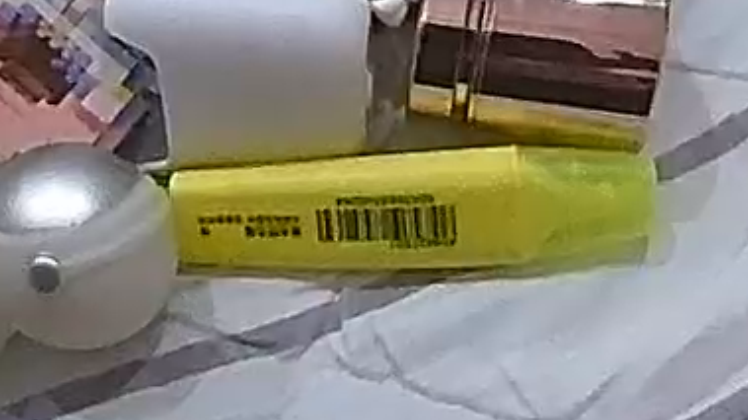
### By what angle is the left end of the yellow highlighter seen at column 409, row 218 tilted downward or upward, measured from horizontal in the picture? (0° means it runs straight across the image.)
Down by 3 degrees.

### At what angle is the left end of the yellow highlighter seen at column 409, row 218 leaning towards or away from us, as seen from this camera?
Away by 3 degrees.

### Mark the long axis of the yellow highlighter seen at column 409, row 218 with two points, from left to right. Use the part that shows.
column 161, row 223 and column 655, row 197

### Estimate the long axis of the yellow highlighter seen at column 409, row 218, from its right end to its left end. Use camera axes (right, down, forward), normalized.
x=-1.00, y=0.05, z=0.08

